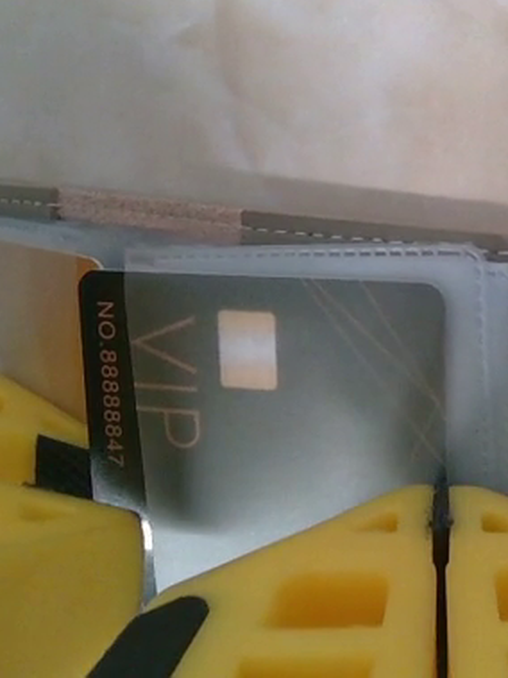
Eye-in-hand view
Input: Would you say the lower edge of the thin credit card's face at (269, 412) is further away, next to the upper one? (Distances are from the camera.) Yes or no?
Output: yes
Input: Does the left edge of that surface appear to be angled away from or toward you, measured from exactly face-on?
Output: away from me
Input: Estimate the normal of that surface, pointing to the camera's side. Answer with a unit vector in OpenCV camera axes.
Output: [-0.46, 0.25, -0.85]
